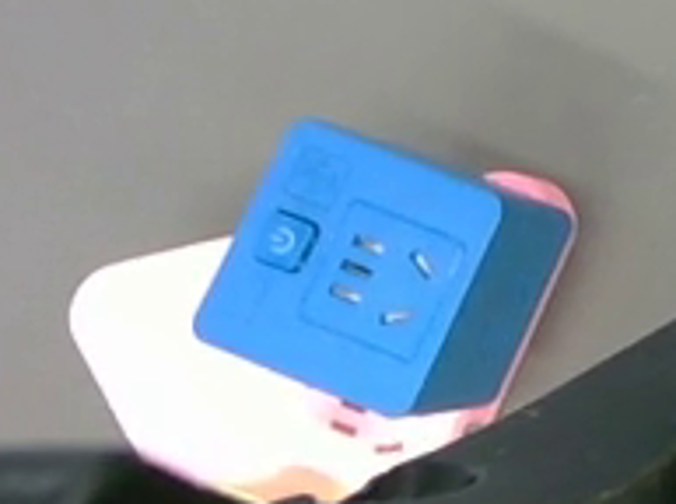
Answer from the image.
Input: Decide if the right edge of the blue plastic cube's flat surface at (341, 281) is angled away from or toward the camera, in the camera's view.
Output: toward the camera
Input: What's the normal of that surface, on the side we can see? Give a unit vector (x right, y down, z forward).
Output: x=-0.41, y=-0.05, z=-0.91
